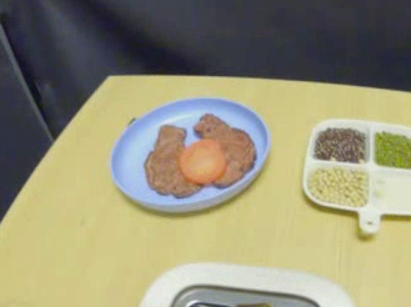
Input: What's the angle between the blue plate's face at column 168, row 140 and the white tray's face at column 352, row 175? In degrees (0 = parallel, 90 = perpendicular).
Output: 1°
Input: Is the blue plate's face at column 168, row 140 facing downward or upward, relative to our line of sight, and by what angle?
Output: Up by 49°
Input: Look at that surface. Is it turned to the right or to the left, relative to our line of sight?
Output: Left
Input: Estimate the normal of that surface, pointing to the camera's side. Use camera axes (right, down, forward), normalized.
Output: x=-0.14, y=-0.71, z=-0.69
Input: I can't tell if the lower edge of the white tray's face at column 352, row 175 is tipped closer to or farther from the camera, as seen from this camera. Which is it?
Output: Closer
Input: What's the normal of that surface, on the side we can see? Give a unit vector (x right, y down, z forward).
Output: x=-0.13, y=-0.70, z=-0.71
